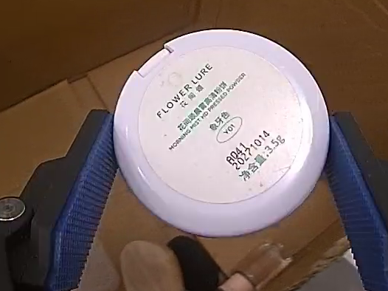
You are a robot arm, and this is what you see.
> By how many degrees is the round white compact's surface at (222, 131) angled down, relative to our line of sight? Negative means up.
-12
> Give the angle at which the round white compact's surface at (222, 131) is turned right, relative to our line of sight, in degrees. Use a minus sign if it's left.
0
